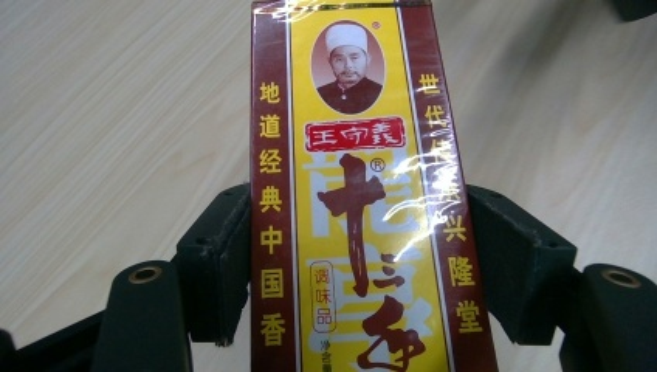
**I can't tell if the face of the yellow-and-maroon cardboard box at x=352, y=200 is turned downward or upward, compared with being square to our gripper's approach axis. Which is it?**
upward

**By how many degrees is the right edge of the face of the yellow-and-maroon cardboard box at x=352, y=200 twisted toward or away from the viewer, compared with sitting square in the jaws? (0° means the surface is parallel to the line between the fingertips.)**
away from the viewer by 1°

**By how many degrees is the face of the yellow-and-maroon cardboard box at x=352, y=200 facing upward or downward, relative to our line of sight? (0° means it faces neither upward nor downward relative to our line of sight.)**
upward by 13°

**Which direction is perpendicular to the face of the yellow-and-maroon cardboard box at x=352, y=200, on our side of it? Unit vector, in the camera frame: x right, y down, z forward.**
[0.01, -0.27, -0.96]

